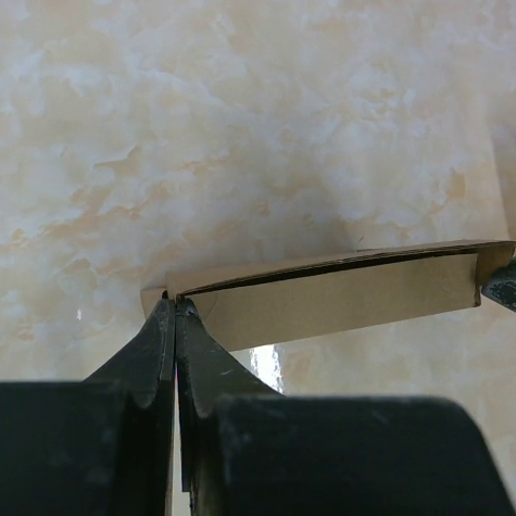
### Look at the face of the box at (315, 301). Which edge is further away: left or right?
right

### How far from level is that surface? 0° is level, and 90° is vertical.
13 degrees

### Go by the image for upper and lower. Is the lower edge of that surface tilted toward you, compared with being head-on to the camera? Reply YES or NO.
NO

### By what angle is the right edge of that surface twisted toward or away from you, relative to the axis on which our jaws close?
12 degrees away

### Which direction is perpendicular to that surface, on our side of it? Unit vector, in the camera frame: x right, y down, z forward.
(0.38, 0.14, -0.92)

